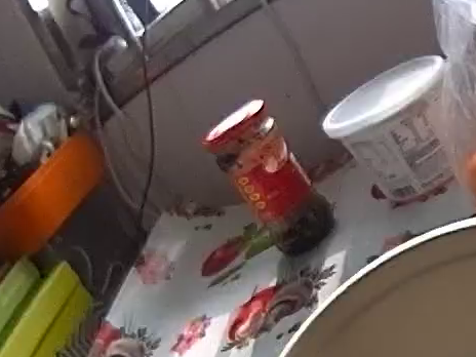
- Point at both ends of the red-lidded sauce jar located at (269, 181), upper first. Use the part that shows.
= (228, 115) and (313, 246)
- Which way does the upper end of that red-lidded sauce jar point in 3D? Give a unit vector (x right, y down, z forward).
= [-0.57, -0.79, -0.23]
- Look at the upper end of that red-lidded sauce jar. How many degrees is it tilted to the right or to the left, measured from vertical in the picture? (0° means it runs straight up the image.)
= Left by 33°.
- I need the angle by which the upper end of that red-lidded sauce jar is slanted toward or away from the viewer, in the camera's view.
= Toward by 15°.
